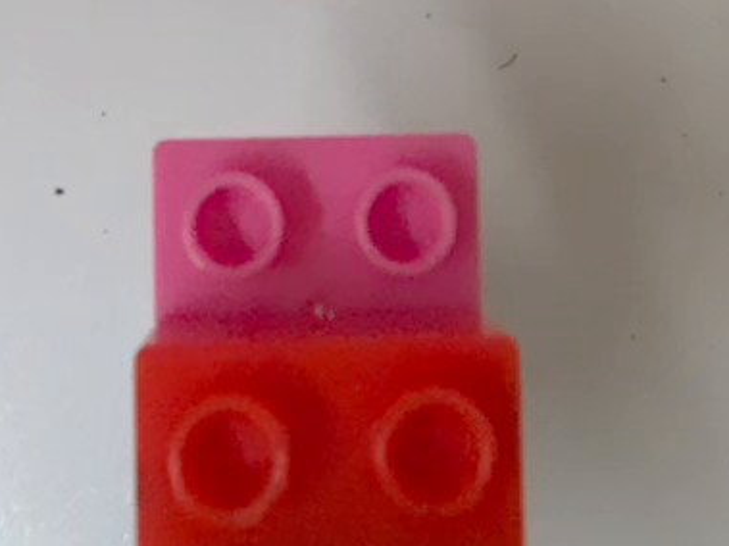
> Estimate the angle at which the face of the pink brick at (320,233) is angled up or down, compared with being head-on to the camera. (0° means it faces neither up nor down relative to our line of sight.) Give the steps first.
Normal (right, down, forward): x=0.01, y=0.07, z=-1.00
Result: 3° down
